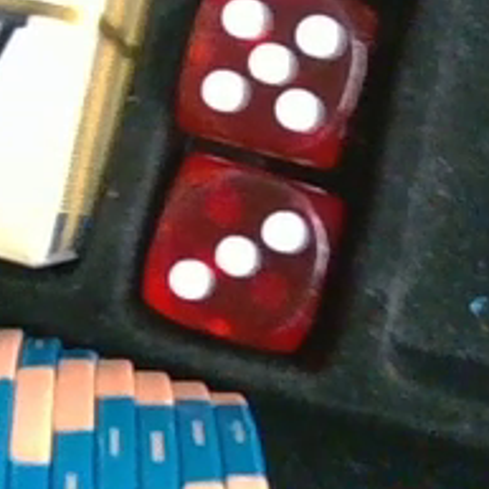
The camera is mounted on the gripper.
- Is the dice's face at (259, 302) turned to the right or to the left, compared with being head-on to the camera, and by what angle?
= 3 degrees left
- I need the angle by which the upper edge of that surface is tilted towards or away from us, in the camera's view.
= 9 degrees towards
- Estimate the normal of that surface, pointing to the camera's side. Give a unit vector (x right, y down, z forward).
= (-0.06, 0.10, -0.99)
